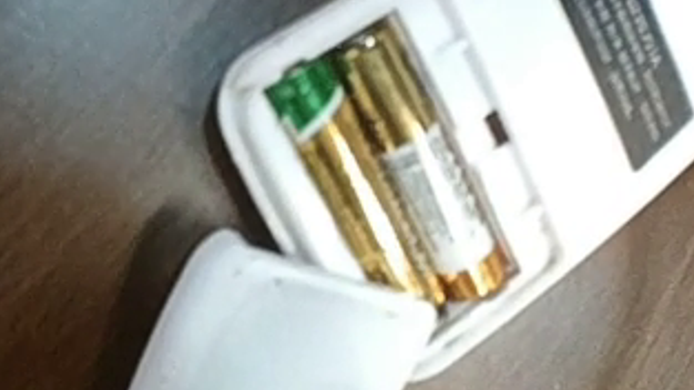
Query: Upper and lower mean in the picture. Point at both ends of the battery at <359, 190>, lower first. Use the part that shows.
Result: <421, 314> and <294, 68>
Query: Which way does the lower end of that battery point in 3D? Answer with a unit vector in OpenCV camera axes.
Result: (0.45, 0.85, 0.28)
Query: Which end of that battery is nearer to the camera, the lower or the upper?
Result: The upper end
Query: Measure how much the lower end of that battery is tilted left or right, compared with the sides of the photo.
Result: Right by 27°
